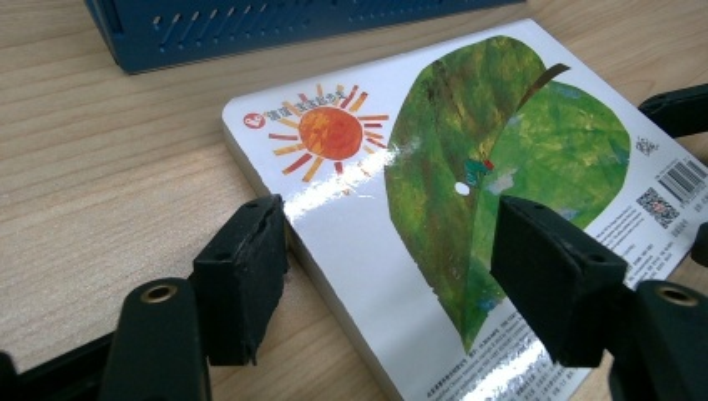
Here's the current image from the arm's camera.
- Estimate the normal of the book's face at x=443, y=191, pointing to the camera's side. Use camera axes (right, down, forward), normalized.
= x=0.21, y=-0.48, z=-0.85
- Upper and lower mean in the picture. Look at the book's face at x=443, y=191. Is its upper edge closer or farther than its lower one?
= farther
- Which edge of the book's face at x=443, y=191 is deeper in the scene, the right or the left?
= the right edge
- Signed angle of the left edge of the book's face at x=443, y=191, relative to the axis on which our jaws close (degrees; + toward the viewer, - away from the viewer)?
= 12
